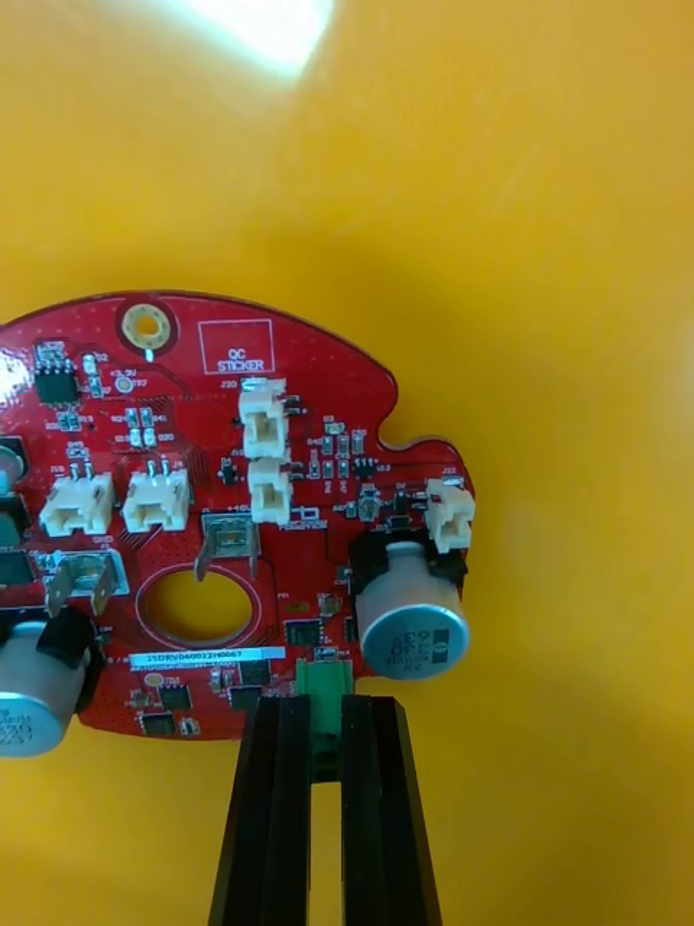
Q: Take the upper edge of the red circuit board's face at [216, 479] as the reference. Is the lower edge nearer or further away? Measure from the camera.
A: Further away.
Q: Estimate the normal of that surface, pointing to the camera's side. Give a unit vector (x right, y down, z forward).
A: (0.08, 0.50, -0.86)
